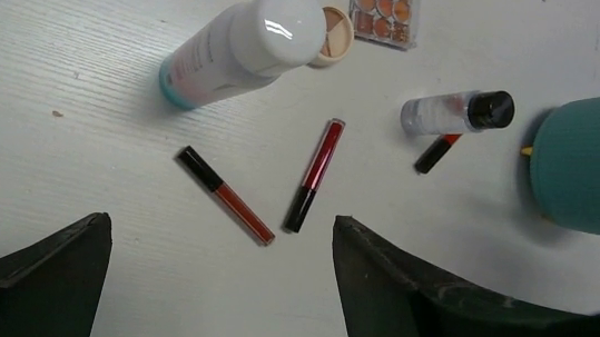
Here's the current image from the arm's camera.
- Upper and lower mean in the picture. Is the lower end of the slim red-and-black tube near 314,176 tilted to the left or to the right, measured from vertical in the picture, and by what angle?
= 24 deg to the left
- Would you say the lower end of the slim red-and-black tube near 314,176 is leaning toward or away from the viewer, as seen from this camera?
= toward the viewer
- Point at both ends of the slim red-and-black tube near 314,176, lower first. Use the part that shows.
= 289,231 and 339,120
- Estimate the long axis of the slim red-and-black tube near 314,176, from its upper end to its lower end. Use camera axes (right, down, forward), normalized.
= [-0.40, 0.89, -0.24]
